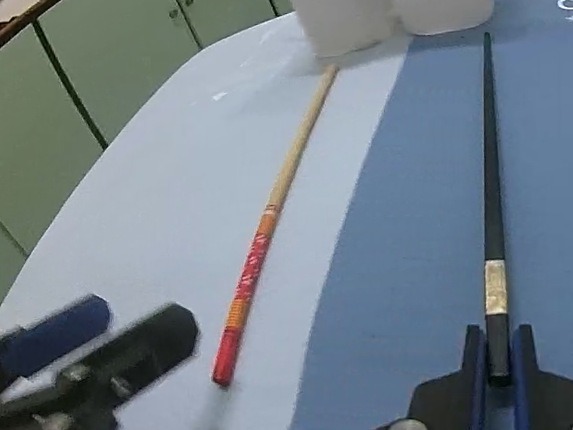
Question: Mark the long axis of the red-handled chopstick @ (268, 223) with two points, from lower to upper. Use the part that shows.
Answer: (218, 385) and (335, 65)

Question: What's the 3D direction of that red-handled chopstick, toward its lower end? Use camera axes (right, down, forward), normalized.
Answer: [-0.24, 0.68, -0.69]

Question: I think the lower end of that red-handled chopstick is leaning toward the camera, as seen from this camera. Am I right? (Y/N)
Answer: Y

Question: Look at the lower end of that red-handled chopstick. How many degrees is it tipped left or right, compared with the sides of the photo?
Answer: Left by 20 degrees

